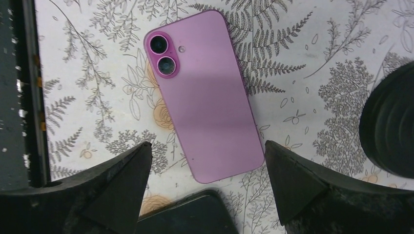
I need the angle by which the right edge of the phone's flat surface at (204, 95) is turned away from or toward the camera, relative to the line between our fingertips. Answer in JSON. {"direction": "away", "degrees": 3}
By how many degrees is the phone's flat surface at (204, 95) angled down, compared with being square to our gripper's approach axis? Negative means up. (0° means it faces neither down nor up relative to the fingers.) -37
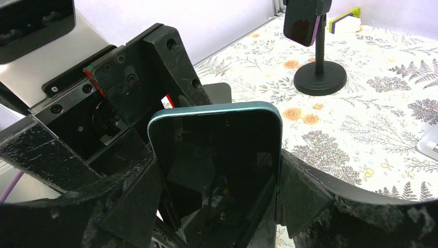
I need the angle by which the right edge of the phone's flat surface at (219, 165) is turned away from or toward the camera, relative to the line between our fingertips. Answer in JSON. {"direction": "toward", "degrees": 2}
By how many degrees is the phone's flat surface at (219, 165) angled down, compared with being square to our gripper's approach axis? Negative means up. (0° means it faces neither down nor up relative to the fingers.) -21
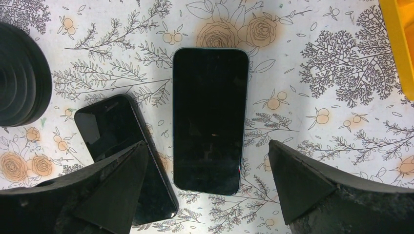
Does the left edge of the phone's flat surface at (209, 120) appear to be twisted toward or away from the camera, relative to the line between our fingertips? away
